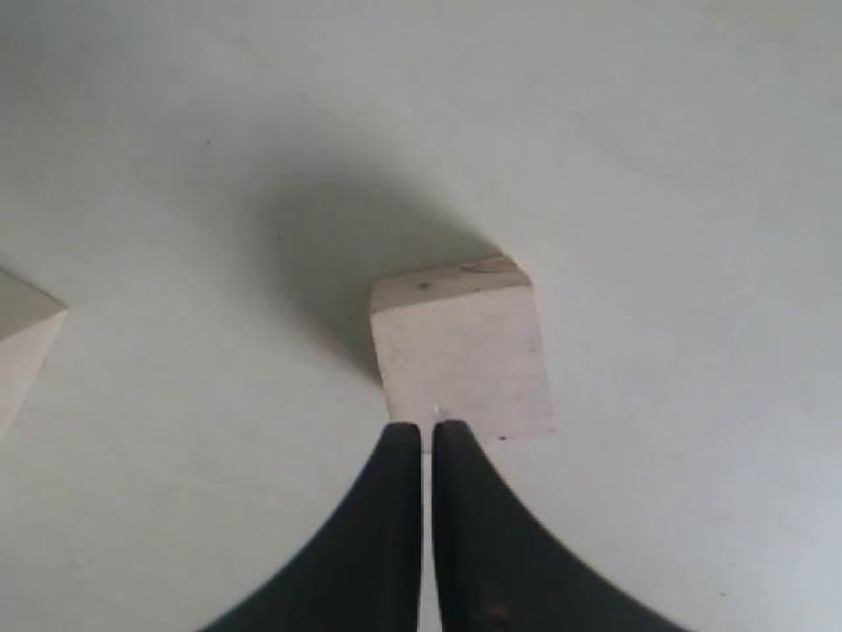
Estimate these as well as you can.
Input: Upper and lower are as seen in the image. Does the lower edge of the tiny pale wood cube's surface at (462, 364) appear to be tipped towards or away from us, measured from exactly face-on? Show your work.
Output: Normal (right, down, forward): x=0.03, y=0.22, z=-0.98
Result: Away.
